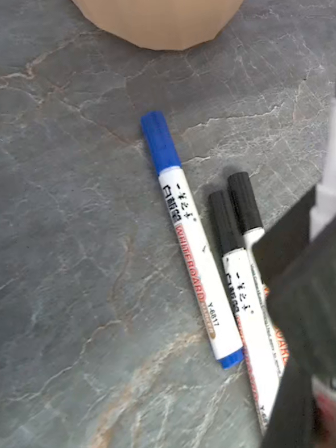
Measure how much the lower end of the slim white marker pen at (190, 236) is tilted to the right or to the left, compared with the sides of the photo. 18° right
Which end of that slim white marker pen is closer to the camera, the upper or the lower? lower
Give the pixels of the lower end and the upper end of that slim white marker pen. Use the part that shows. (232, 366) and (151, 111)
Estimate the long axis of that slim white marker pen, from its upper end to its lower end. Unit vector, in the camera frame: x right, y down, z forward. x=0.31, y=0.93, z=-0.21
